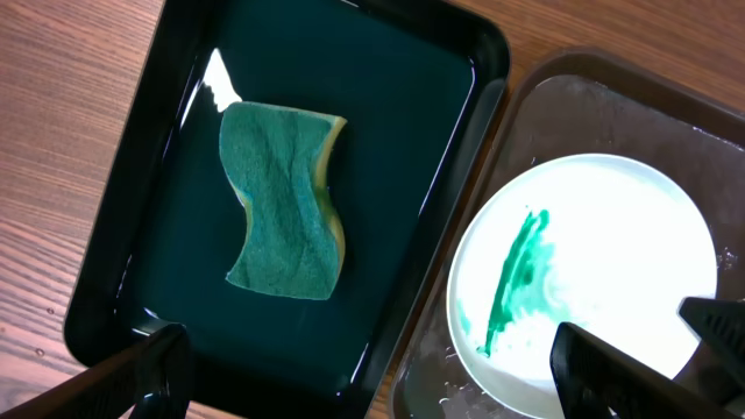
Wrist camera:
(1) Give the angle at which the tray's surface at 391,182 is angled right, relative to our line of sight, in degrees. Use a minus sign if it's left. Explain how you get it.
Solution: Normal (right, down, forward): [0.05, 0.12, -0.99]
Result: 6
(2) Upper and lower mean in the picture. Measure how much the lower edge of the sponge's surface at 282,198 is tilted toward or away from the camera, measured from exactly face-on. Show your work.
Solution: Normal (right, down, forward): [0.05, 0.13, -0.99]
Result: 6 deg away from the camera
